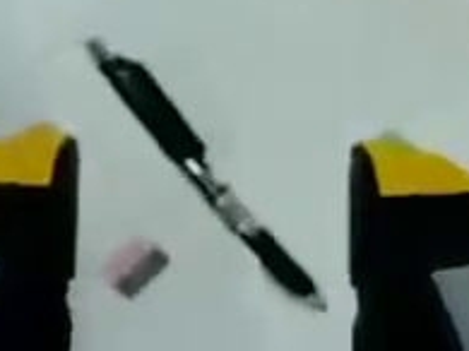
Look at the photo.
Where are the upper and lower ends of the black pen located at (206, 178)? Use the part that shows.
(100, 33) and (322, 311)
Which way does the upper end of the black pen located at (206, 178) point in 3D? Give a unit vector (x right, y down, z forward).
x=-0.56, y=-0.75, z=-0.34
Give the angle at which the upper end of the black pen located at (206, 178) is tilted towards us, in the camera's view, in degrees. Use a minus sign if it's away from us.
21
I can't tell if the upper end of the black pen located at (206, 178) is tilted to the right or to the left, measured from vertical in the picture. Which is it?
To the left
